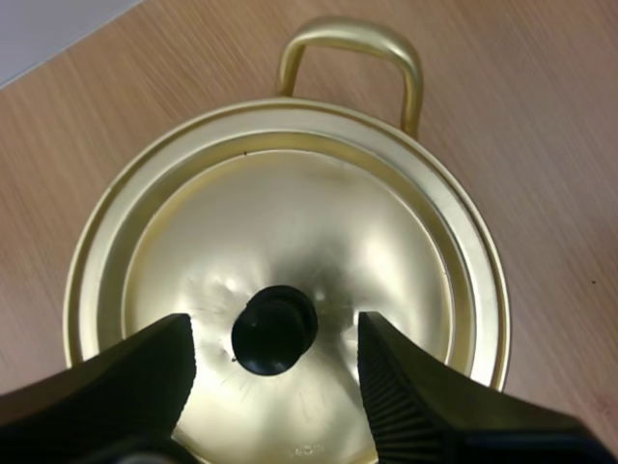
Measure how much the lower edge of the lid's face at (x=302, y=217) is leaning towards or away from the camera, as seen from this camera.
towards by 5 deg
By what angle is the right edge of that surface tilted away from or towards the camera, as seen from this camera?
towards by 7 deg
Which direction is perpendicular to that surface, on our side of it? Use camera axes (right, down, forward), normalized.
x=-0.10, y=-0.05, z=-0.99
